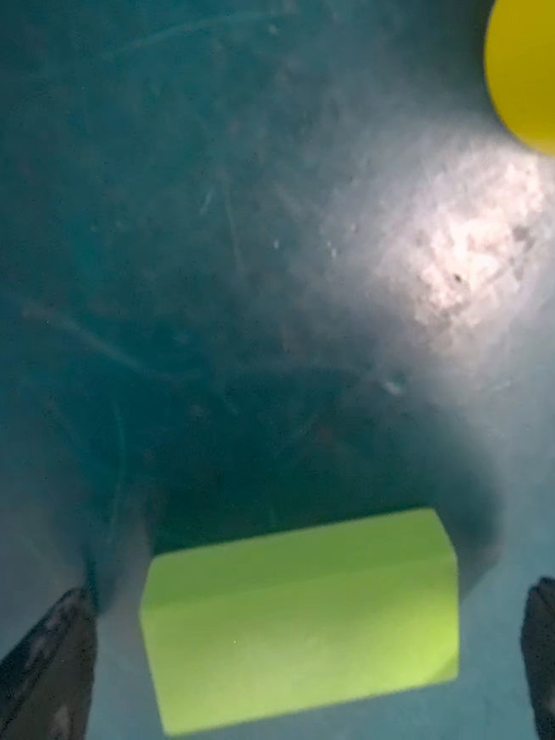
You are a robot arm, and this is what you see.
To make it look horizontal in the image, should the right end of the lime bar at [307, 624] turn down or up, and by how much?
Turn it 11 degrees down.
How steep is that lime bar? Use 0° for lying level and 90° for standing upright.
0 degrees.
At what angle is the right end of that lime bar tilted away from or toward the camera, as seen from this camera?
1 degree toward.
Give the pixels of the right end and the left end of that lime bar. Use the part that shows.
[465, 592] and [142, 657]
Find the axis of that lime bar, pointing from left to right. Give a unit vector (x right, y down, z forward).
x=0.99, y=-0.15, z=-0.01
